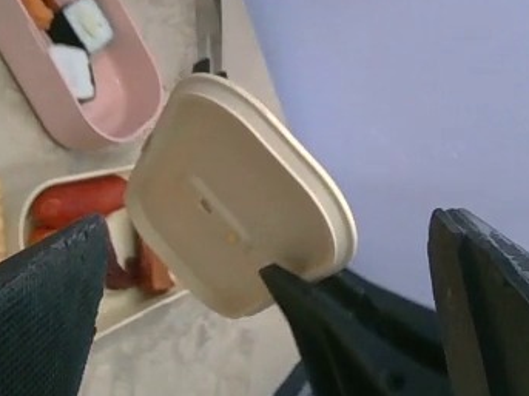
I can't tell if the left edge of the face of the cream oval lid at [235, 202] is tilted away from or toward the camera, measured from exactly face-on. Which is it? away
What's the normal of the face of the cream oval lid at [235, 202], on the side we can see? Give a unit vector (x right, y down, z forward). (-0.63, 0.59, -0.49)
